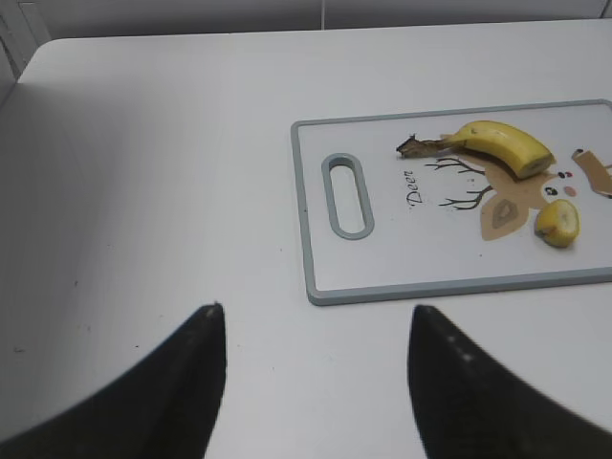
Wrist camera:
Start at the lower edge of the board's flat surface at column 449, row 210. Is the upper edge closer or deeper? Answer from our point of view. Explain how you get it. Normal (right, down, forward): x=-0.01, y=-0.61, z=-0.79
Result: Deeper.
